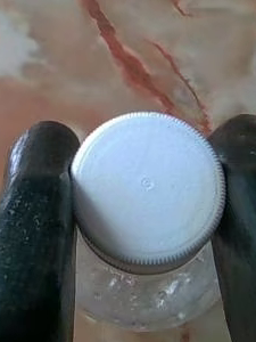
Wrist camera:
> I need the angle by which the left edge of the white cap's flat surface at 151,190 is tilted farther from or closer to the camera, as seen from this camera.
0°
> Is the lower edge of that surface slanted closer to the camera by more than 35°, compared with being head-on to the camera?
No
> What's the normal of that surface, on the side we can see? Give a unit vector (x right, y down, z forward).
(-0.05, -0.34, -0.94)
